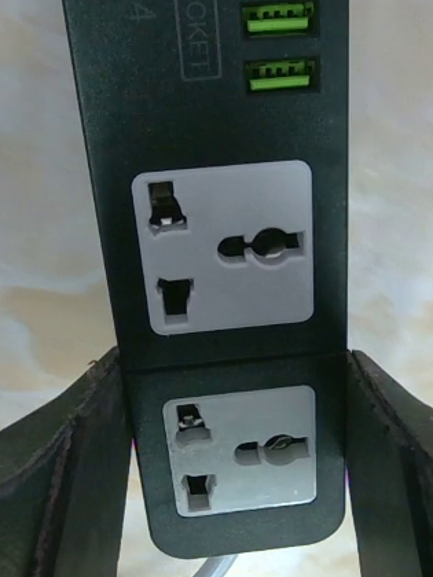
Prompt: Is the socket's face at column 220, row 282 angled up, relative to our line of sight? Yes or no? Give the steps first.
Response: Normal (right, down, forward): x=0.05, y=0.38, z=-0.92
Result: No

